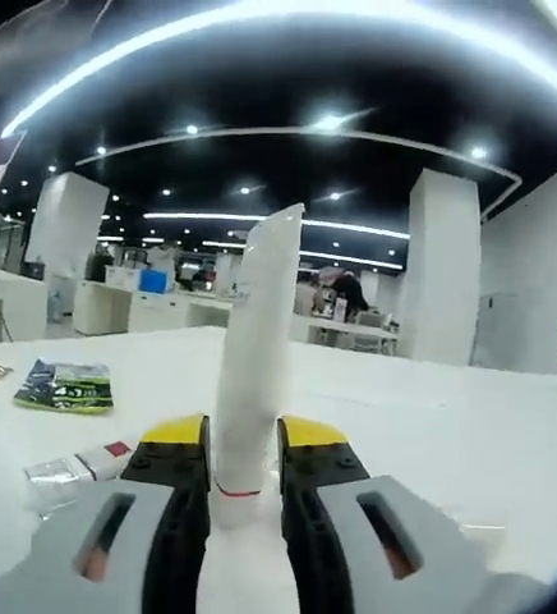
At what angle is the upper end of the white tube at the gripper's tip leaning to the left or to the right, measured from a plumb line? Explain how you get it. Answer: Ends: upper 280,201; lower 225,526
Axis, lower to upper (right, down, forward): (0.15, -0.99, 0.01)
Up: (0.15, -0.99, -0.03)
Result: 0°
